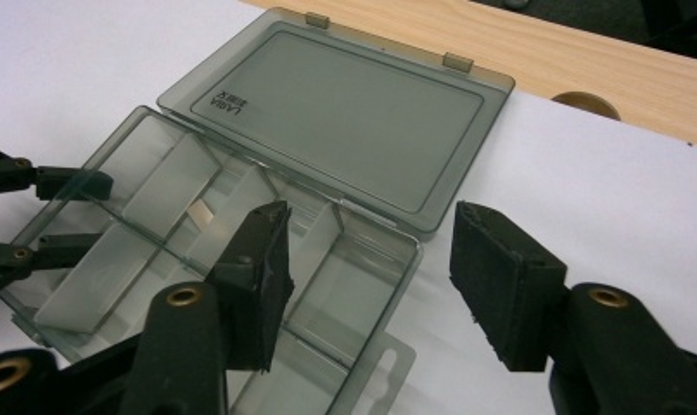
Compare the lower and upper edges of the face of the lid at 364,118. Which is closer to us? lower
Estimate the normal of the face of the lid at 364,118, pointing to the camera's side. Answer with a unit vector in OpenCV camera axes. (-0.11, -0.43, -0.90)
